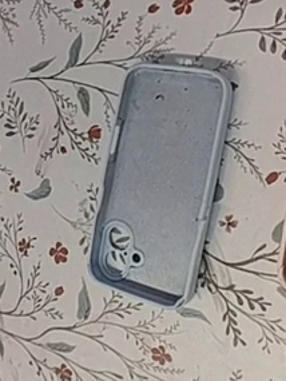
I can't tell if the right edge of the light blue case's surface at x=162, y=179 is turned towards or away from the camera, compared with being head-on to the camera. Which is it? towards
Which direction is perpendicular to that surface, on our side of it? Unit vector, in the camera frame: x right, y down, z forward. [-0.48, 0.01, -0.88]
